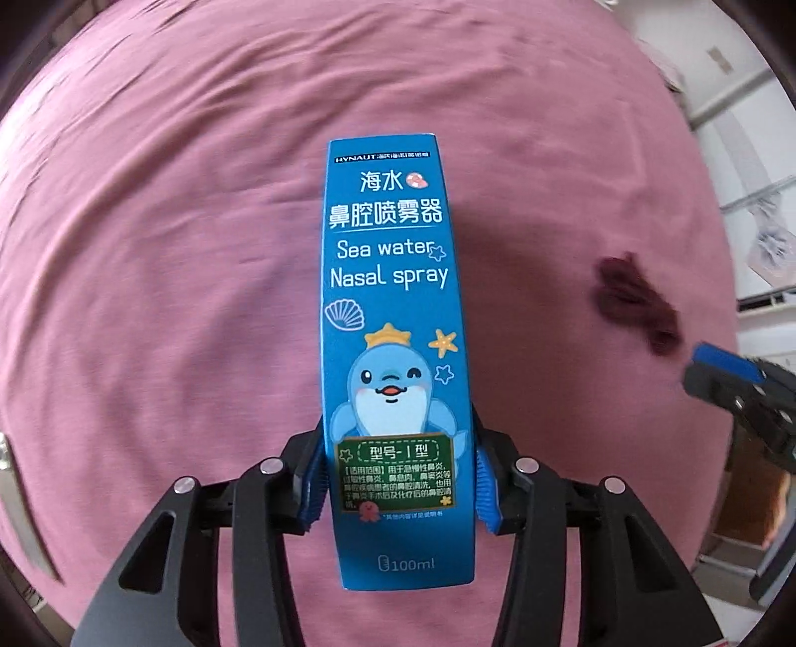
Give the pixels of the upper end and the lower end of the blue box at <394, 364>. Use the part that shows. <376, 136> and <415, 590>
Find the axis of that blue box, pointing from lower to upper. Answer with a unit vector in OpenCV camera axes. x=-0.09, y=-0.97, z=0.21
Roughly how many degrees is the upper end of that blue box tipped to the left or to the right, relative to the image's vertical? 5 degrees to the left
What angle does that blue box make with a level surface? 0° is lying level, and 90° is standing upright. 4 degrees
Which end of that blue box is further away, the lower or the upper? the upper end
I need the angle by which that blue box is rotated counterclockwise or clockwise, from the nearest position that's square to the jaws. 6 degrees counterclockwise
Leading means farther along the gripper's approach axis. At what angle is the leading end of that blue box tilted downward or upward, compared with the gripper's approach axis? 64 degrees upward
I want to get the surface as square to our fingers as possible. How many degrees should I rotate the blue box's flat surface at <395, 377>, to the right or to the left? turn it 1 degree to the left
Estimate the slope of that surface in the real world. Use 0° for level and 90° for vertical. 9 degrees
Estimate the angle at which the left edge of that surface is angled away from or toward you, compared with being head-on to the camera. 1 degree toward me
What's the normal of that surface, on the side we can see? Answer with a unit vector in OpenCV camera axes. x=0.02, y=-0.21, z=-0.98
